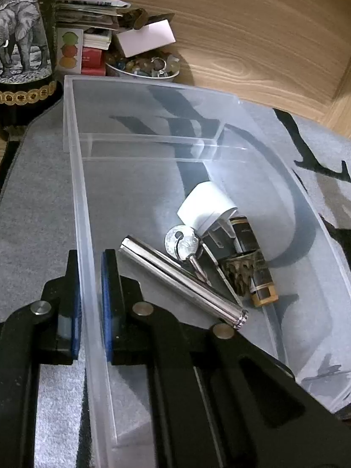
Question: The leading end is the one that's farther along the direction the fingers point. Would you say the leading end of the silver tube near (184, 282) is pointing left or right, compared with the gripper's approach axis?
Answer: left

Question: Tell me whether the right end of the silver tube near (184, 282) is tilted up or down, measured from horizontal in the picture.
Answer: down

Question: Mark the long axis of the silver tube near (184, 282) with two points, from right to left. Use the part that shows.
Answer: (243, 324) and (123, 239)

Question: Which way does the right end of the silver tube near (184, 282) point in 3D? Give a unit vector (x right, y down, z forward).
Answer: (0.82, 0.57, -0.03)

